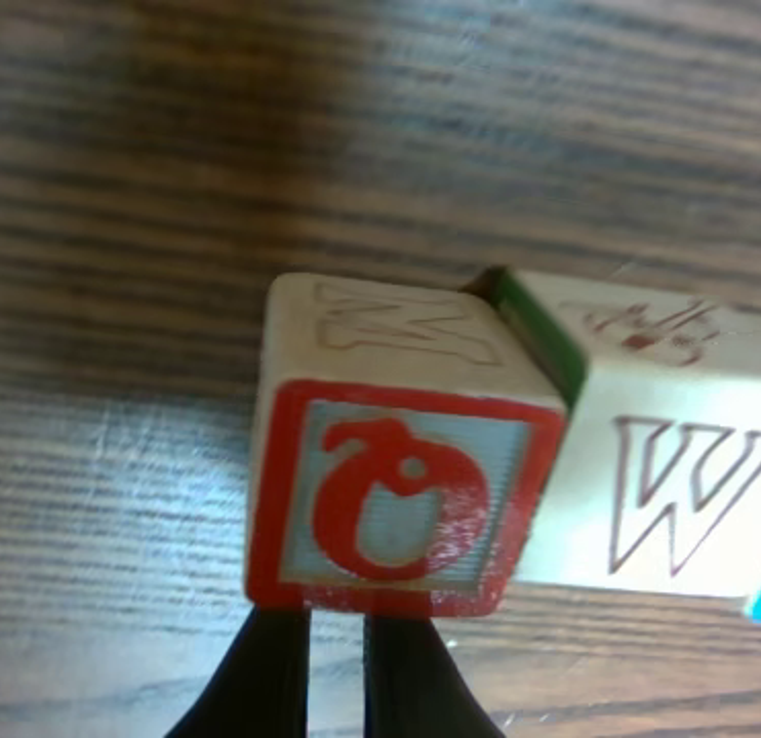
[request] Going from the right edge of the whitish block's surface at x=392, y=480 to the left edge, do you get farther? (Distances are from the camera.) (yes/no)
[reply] no
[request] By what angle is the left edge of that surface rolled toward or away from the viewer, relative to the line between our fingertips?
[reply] toward by 3 degrees
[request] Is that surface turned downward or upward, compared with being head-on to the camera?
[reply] down
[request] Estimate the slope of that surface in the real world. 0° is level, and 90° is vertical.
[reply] 2 degrees
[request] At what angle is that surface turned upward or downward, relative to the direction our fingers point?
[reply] up by 2 degrees
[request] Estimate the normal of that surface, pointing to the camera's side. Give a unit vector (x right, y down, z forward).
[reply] [0.13, 0.41, -0.90]
